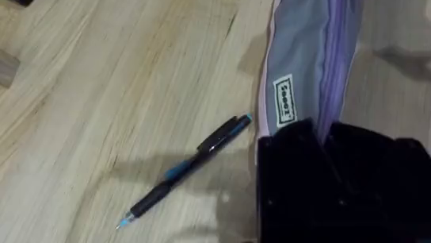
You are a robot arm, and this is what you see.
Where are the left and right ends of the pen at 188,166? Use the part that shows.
117,229 and 248,113
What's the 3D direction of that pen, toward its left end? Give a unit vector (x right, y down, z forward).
(-0.75, 0.64, -0.14)
